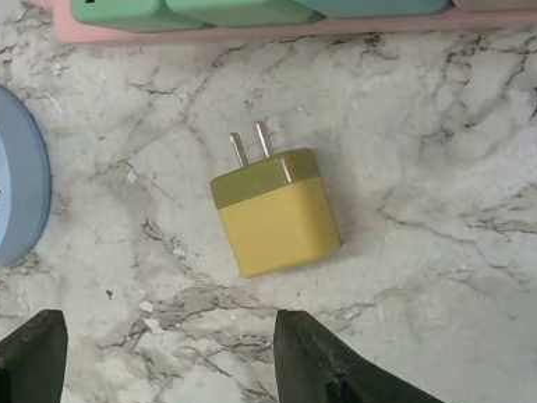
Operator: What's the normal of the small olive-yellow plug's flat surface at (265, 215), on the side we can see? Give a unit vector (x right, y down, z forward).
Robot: [-0.42, 0.15, -0.90]
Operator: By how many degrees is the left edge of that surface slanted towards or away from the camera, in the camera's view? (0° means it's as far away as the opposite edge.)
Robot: away by 25°
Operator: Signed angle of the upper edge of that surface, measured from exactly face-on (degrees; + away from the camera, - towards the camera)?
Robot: -11
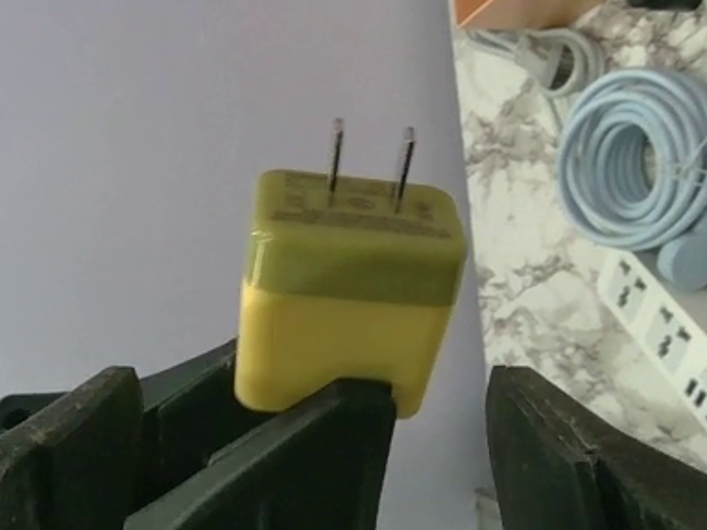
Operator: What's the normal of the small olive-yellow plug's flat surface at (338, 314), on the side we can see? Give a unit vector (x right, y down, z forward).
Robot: [0.05, 0.54, -0.84]
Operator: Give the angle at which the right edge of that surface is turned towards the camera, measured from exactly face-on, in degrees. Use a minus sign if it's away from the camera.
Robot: -3
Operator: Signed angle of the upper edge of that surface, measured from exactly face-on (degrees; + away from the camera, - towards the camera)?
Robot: -37
